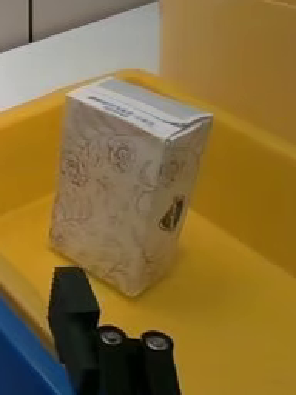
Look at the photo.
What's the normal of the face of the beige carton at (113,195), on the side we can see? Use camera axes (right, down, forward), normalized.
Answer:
[-0.59, 0.43, -0.69]
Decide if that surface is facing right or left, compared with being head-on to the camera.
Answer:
left
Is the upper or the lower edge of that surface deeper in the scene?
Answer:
lower
